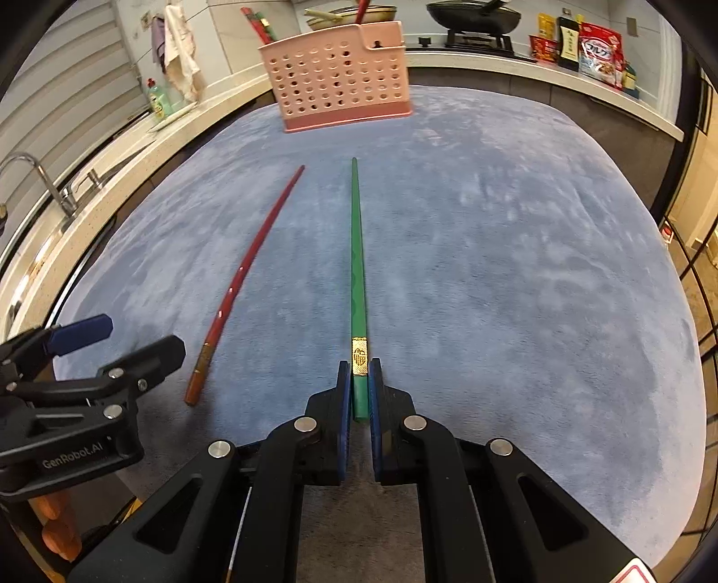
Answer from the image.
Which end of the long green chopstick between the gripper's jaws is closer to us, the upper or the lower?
the lower end

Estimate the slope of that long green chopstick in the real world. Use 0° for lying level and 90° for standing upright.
2°

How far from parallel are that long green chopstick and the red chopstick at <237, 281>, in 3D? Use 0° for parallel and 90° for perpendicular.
12°

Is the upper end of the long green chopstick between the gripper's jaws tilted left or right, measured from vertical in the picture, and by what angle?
left by 2°

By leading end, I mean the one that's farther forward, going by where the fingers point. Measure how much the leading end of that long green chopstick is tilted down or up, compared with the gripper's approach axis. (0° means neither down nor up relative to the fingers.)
up by 39°

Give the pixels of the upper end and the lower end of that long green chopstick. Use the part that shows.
<354, 158> and <361, 420>

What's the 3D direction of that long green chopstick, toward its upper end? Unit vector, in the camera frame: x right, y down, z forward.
x=-0.02, y=-0.79, z=0.62

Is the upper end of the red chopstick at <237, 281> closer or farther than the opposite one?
farther

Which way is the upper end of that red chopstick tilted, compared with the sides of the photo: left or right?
right

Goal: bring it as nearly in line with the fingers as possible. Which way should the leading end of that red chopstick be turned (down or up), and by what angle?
turn it down by 43°

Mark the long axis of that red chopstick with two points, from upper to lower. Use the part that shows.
<303, 165> and <189, 405>

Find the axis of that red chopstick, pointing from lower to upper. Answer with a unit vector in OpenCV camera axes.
x=0.17, y=-0.81, z=0.56

